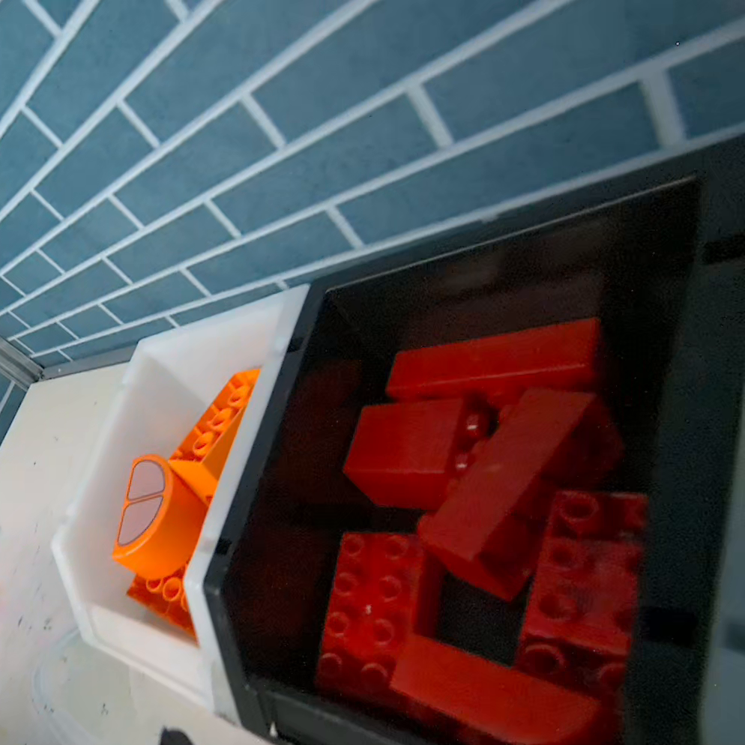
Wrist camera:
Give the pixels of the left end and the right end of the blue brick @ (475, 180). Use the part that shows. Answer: (344, 226) and (655, 118)
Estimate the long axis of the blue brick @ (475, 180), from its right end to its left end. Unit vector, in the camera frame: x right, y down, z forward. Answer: (-0.87, 0.05, 0.48)
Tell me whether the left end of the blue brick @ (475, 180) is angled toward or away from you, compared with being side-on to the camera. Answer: away
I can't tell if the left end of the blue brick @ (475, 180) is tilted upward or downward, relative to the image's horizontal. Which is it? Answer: down
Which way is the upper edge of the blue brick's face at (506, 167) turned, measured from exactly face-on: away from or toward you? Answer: toward
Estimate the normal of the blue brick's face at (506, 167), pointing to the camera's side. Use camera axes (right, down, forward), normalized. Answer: (-0.23, 0.84, -0.50)
